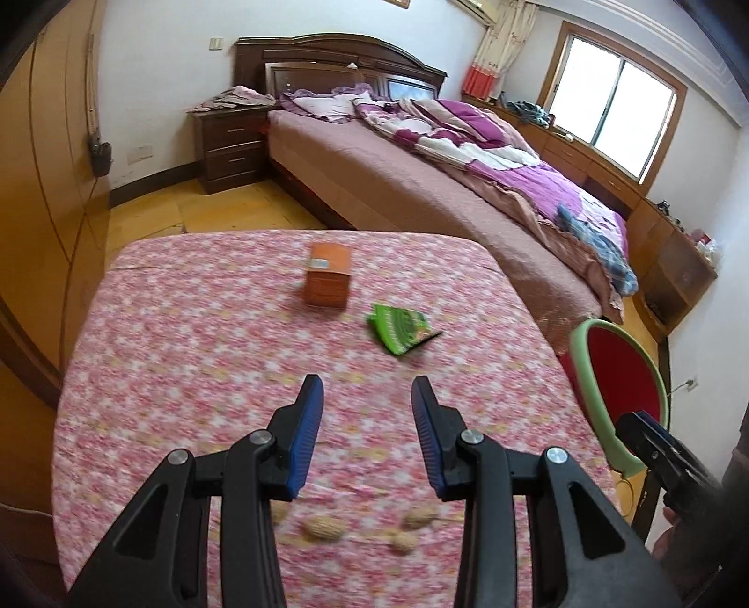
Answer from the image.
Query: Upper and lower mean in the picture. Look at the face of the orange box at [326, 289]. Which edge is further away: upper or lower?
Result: The lower edge.
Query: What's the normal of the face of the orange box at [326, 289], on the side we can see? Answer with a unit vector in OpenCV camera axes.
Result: x=0.03, y=0.74, z=-0.68
